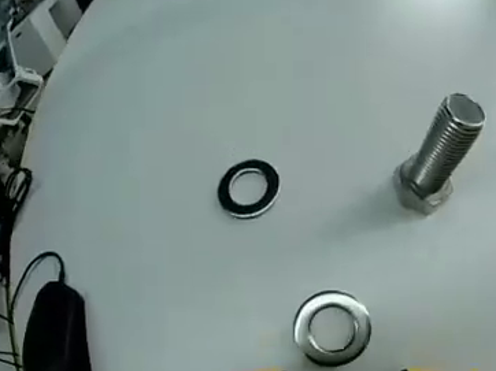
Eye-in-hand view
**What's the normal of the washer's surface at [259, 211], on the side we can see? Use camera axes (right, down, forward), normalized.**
[-0.24, -0.48, -0.84]

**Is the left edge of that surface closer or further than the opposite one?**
Further.

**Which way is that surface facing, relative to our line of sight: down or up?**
Up.

